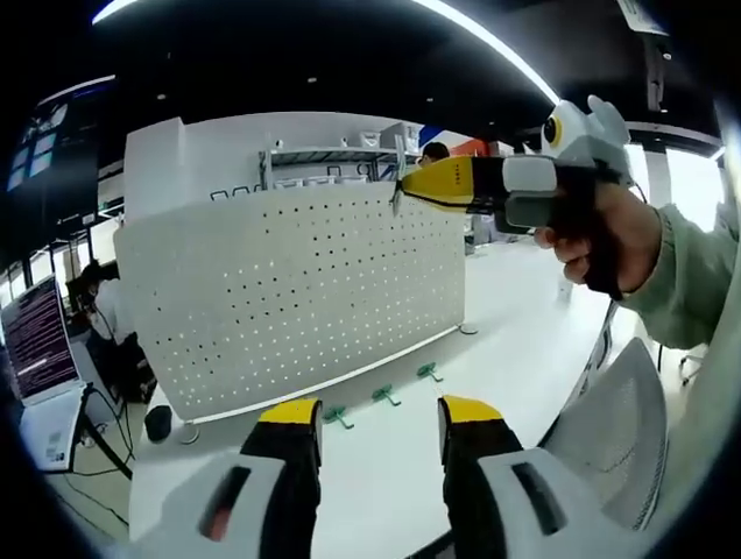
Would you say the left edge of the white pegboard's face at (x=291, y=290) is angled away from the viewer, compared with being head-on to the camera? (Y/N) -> N
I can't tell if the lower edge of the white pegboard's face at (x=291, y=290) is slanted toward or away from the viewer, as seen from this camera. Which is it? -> away
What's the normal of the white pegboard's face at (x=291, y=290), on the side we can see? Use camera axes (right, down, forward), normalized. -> (0.50, 0.18, -0.85)
